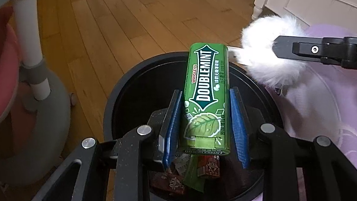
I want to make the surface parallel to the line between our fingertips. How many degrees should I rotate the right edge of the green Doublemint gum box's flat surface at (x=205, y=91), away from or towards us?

Turn it away from us by 3°

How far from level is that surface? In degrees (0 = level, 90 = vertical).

16°

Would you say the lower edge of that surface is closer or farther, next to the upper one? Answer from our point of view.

Closer

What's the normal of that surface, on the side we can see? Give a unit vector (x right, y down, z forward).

[-0.16, -0.47, -0.87]

